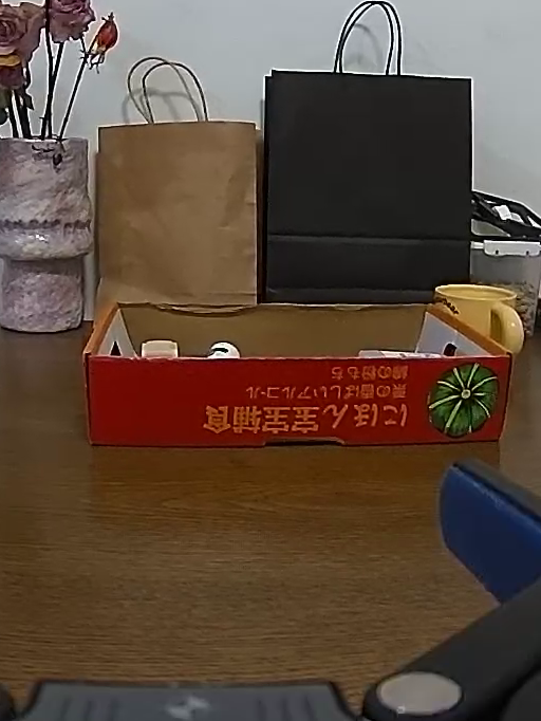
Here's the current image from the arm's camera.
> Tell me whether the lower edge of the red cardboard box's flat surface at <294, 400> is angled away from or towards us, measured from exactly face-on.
away
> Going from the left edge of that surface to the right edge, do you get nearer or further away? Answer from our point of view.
further away
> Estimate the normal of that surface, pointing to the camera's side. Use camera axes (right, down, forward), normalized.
(0.11, 0.28, -0.95)
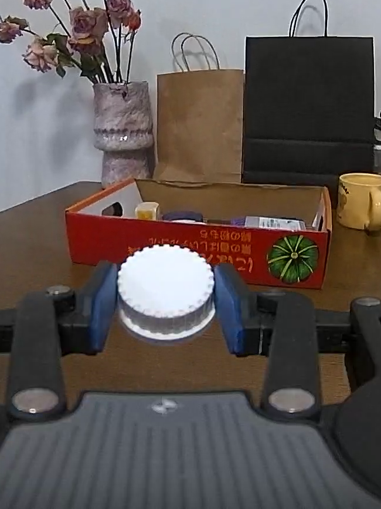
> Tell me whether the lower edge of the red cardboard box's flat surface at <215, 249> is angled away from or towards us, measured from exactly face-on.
away
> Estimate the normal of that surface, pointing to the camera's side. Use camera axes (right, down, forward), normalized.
(-0.26, 0.40, -0.88)
